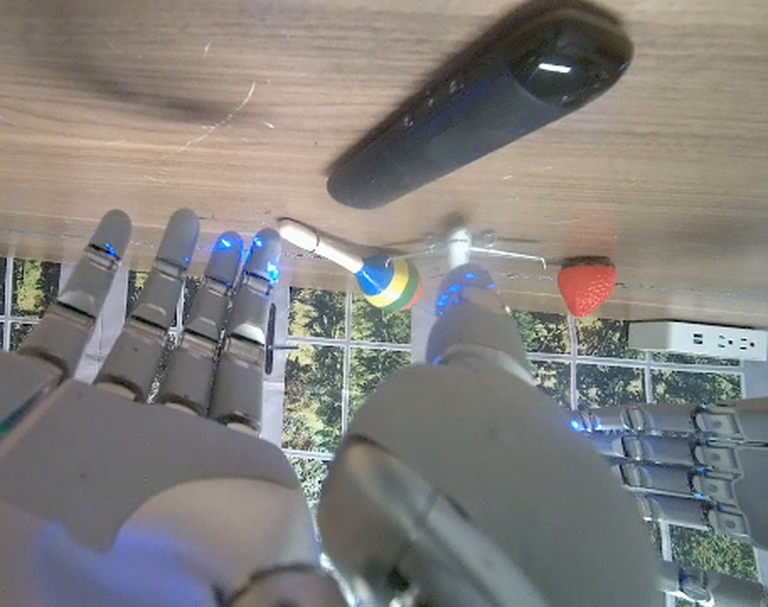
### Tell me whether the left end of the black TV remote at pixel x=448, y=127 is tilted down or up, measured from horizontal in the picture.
Down.

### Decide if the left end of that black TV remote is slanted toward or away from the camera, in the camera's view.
Away.

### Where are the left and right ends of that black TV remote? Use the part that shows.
x=331, y=198 and x=624, y=19

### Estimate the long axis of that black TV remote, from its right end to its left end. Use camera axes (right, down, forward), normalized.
x=-0.63, y=0.06, z=0.77

